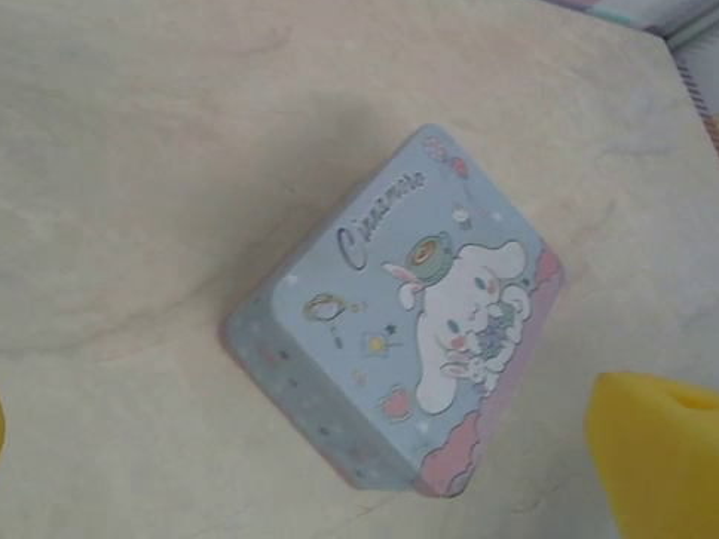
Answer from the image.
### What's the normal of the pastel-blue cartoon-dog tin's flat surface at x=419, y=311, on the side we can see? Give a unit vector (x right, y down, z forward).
x=0.54, y=-0.29, z=-0.79

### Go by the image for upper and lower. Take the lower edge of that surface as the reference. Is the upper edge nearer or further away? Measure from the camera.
Further away.

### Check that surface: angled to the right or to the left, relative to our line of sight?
Right.

